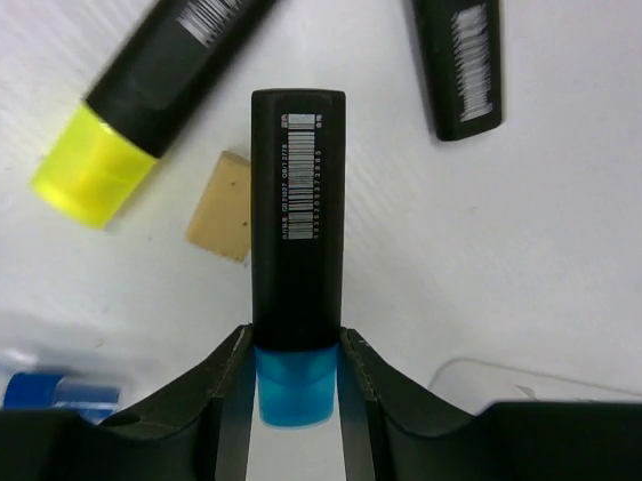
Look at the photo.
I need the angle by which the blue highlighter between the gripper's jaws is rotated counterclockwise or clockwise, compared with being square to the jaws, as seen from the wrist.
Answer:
clockwise by 1°
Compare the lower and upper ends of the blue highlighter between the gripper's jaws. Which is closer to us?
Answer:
the upper end
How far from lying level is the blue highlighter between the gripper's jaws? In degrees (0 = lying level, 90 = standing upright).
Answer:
3°
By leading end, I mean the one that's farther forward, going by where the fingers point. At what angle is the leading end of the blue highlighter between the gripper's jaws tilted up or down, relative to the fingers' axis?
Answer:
up by 65°
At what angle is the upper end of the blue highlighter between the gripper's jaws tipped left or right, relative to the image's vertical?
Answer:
0°
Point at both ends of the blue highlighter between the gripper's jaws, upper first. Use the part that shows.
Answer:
(296, 89) and (297, 427)
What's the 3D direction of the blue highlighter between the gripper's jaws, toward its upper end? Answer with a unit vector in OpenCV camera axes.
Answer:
x=0.02, y=-0.94, z=-0.34
